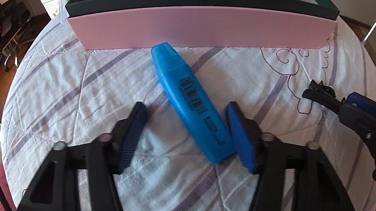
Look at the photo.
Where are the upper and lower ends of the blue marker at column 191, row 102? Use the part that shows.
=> column 158, row 44 and column 225, row 158
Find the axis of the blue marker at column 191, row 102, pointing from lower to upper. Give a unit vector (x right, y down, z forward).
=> (-0.48, -0.84, 0.24)
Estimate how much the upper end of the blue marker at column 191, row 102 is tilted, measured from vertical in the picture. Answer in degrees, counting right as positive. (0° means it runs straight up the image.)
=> -30
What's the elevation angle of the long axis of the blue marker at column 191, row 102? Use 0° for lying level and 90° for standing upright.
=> 6 degrees
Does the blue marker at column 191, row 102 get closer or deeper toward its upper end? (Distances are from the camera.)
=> deeper
